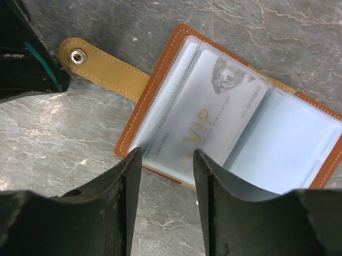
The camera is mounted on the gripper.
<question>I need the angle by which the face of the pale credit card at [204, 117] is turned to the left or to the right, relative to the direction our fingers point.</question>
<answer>4 deg right</answer>
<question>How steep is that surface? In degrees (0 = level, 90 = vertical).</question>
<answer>3 deg</answer>
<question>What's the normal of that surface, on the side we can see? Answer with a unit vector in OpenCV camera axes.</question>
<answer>[0.07, 0.21, -0.97]</answer>
